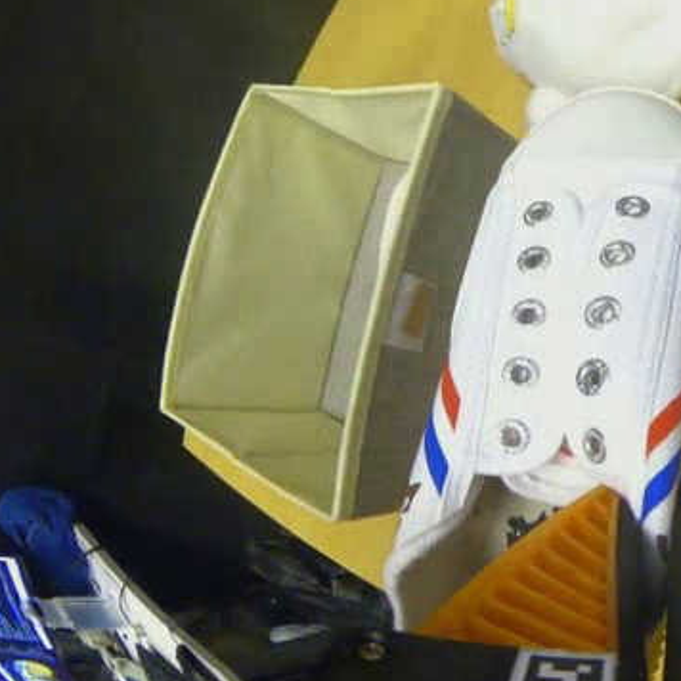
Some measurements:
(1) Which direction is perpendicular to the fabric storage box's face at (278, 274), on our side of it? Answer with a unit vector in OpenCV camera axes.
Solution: (0.67, 0.23, -0.71)
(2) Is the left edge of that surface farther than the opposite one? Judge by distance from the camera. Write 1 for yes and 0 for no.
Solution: 0
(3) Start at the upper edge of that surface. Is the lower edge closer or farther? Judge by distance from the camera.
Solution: Farther.
